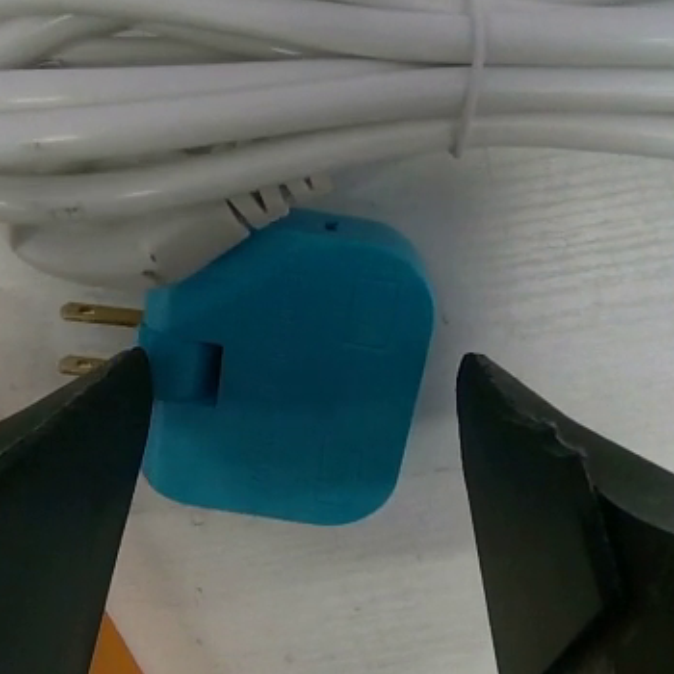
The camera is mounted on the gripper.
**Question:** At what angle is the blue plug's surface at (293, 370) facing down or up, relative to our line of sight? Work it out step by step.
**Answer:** Normal (right, down, forward): (-0.05, 0.42, -0.91)
Result: Down by 28°.

